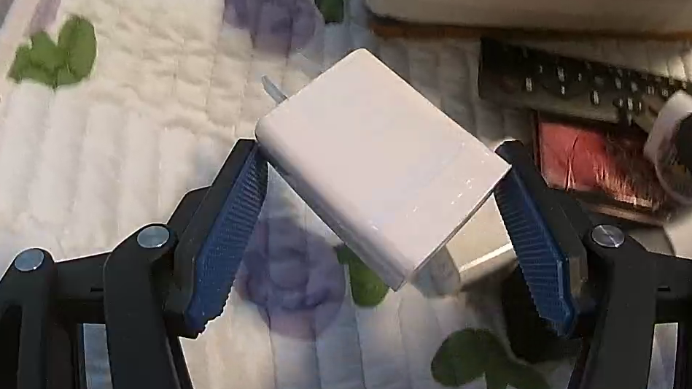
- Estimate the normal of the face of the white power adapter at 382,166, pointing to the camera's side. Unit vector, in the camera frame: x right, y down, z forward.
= x=-0.04, y=-0.35, z=-0.94
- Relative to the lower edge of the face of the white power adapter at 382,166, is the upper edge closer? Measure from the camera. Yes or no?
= no
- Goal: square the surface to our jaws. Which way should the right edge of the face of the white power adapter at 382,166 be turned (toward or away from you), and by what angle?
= turn it toward me by 1 deg
